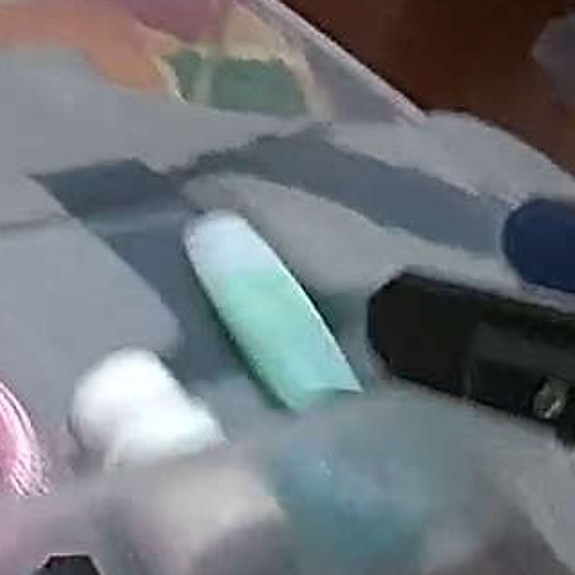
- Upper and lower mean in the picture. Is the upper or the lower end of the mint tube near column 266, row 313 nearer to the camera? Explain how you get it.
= Ends: upper column 200, row 216; lower column 329, row 412
Axis, lower to upper (right, down, forward): [-0.50, -0.70, 0.51]
Result: Lower.
